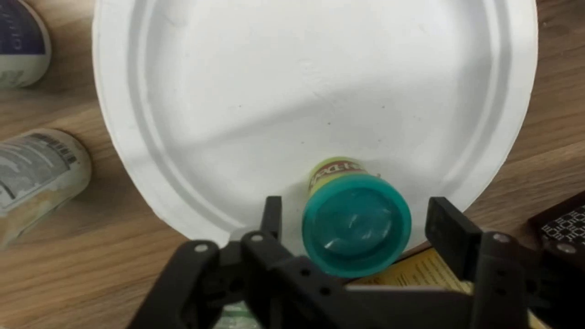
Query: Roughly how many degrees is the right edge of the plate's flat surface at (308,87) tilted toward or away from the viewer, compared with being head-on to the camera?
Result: 6° away from the viewer
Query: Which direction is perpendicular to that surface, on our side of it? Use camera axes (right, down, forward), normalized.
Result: x=0.05, y=0.33, z=-0.94
